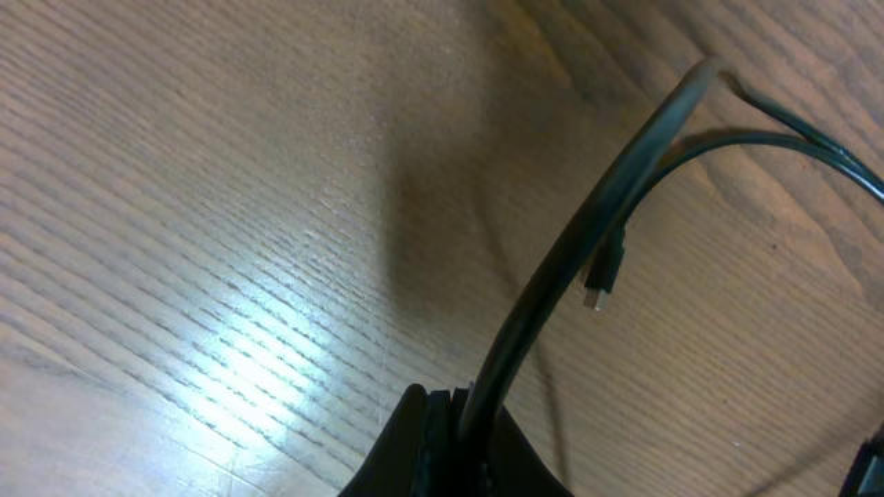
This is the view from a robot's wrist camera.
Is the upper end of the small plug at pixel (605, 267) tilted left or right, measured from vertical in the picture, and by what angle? 19° right
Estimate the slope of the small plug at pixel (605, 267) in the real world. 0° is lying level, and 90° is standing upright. 0°
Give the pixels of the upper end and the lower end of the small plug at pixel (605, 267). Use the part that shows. (619, 225) and (591, 308)
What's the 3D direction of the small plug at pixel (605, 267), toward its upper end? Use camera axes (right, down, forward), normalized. (0.31, -0.95, -0.06)
